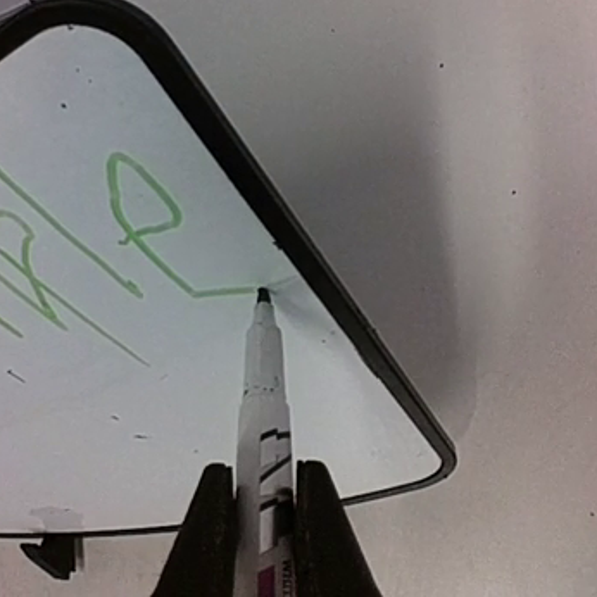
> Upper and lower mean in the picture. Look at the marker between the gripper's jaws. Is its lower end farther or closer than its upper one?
closer
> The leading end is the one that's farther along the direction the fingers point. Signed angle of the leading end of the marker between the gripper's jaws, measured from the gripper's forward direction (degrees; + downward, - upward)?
4
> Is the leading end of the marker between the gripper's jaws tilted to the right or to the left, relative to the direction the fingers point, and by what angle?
0 degrees
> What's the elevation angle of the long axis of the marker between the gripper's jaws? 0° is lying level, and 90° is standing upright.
32 degrees
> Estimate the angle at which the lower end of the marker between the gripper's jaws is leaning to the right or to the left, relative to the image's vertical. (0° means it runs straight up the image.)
0 degrees
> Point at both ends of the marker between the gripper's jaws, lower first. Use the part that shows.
<265, 596> and <264, 288>
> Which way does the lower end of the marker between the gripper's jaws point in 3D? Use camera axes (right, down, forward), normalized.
x=0.05, y=0.55, z=-0.83
